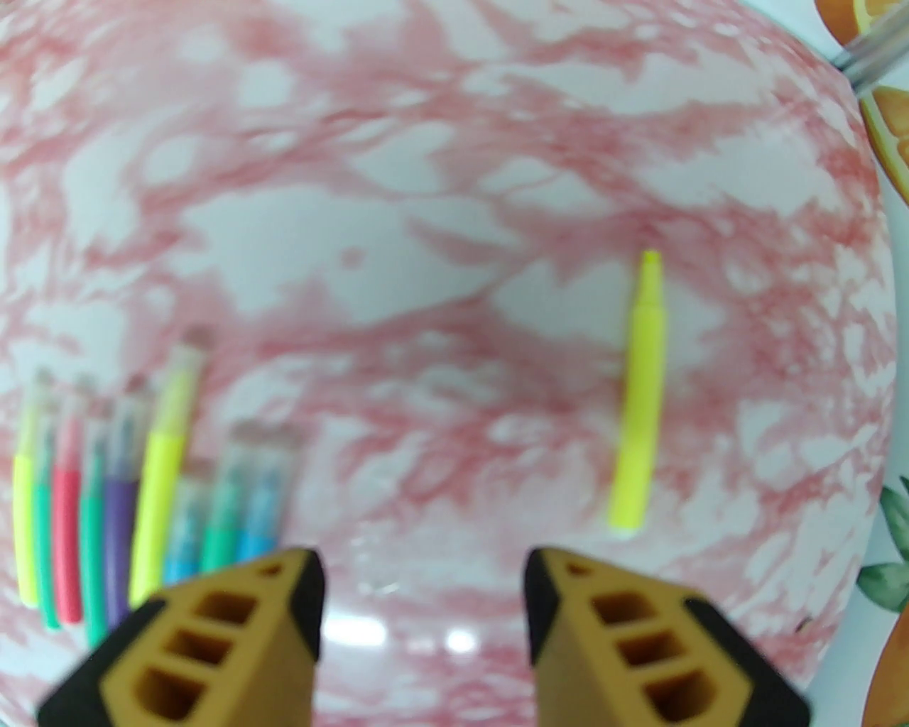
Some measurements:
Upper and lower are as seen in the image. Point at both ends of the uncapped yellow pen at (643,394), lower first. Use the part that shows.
(622,537) and (650,249)
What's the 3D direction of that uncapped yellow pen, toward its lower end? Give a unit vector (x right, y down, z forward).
x=-0.13, y=0.99, z=-0.10
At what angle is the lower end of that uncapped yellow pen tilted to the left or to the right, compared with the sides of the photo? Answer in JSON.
{"direction": "left", "degrees": 6}
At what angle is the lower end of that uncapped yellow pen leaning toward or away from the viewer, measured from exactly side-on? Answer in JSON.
{"direction": "toward", "degrees": 5}
